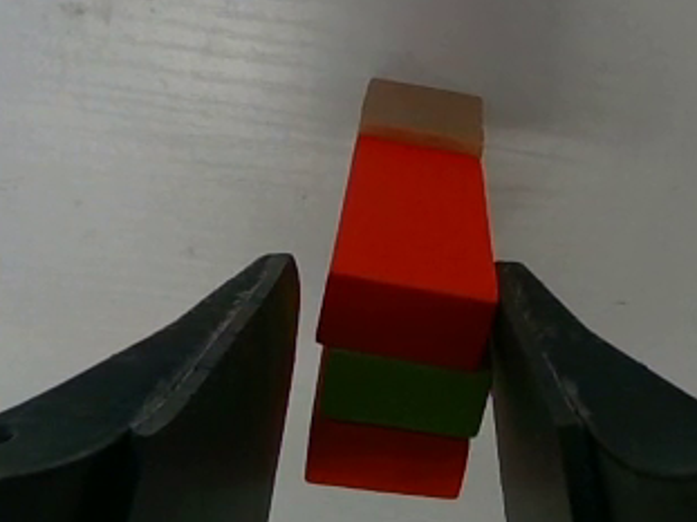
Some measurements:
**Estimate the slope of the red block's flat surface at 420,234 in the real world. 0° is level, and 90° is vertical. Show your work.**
Normal (right, down, forward): x=0.12, y=-0.85, z=-0.51
Up: x=-0.10, y=0.52, z=-0.85
Result: 89°.

